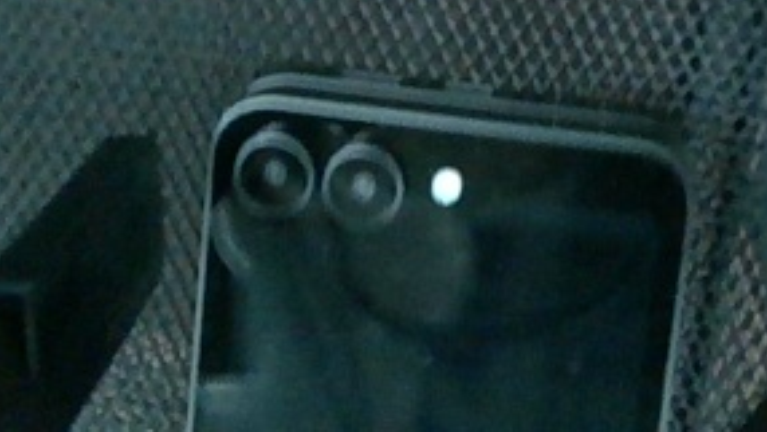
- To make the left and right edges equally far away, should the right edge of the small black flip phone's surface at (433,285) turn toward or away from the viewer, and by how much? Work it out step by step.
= Normal (right, down, forward): x=-0.11, y=0.47, z=-0.87
Result: turn it away from the viewer by 5 degrees
